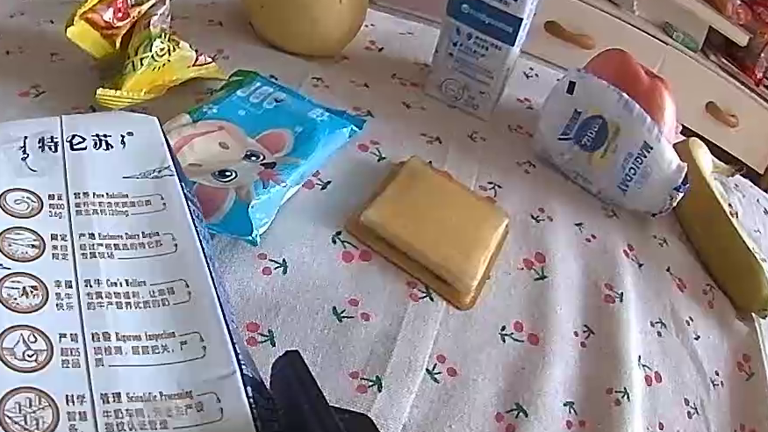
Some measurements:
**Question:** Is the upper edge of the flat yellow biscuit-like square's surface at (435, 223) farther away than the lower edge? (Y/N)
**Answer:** Y

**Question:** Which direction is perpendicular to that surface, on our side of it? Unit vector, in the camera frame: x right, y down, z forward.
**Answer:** (0.30, -0.67, -0.68)

